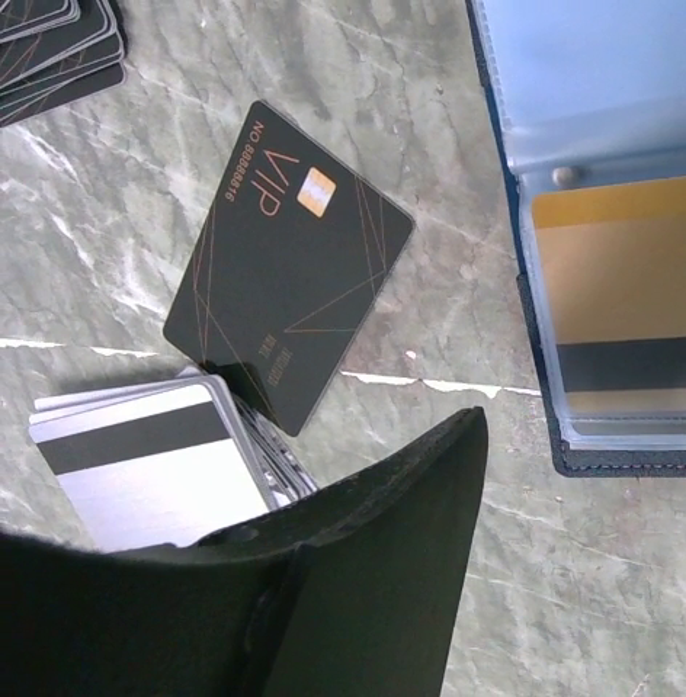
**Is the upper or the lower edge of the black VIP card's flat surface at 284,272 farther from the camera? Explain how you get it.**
Normal (right, down, forward): x=-0.58, y=0.32, z=-0.75
Result: The lower edge.

